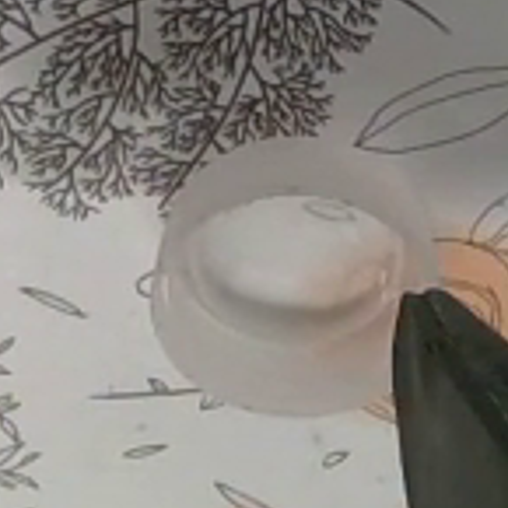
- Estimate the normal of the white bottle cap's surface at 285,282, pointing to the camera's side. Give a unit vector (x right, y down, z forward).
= [-0.04, 0.57, -0.82]
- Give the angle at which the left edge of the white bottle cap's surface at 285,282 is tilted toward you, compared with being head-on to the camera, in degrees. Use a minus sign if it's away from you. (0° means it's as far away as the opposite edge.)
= -2
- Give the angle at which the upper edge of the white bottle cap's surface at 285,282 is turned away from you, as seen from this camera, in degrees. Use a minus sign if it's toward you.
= -36
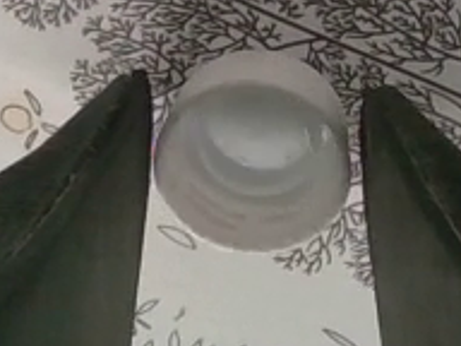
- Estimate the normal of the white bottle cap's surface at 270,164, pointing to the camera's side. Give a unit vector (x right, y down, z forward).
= [-0.09, 0.45, -0.89]
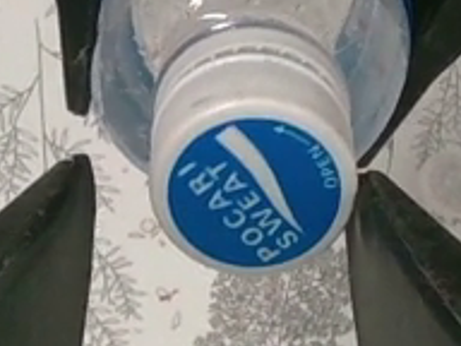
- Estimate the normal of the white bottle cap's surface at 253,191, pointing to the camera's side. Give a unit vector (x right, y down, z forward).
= [0.02, 0.49, -0.87]
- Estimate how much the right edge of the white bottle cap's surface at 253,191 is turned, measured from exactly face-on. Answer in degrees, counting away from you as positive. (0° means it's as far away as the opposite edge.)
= 3
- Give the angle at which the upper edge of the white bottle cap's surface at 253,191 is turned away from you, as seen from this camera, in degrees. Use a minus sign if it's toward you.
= -31
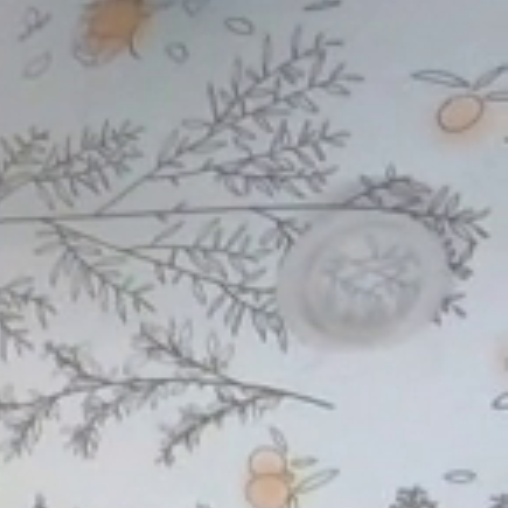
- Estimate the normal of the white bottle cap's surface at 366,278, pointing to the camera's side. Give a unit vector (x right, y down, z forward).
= [-0.43, -0.08, -0.90]
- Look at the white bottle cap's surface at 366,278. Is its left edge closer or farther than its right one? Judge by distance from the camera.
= farther
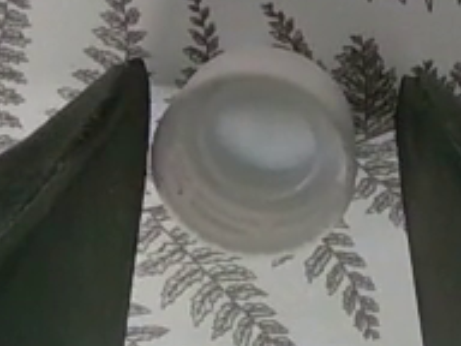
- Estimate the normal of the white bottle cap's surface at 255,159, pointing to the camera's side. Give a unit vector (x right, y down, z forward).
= [-0.11, 0.34, -0.93]
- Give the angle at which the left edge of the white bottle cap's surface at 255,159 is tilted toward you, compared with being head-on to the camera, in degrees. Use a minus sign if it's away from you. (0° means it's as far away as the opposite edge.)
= -5
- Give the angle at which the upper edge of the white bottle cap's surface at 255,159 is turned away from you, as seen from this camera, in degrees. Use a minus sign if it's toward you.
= -19
